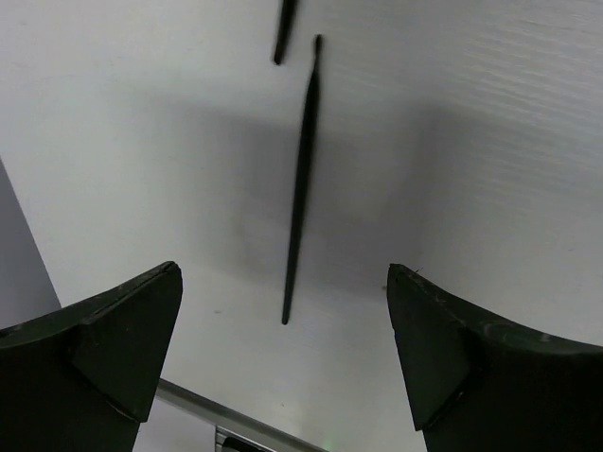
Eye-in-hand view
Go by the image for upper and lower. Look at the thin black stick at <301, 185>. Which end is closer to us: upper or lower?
the upper end
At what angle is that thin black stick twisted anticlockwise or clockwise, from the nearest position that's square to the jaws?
6° clockwise
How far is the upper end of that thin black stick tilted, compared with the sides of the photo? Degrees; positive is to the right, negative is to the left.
7
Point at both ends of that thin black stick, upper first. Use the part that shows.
<319, 35> and <285, 324>
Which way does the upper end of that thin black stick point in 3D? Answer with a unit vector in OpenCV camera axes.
x=0.10, y=-0.78, z=-0.62
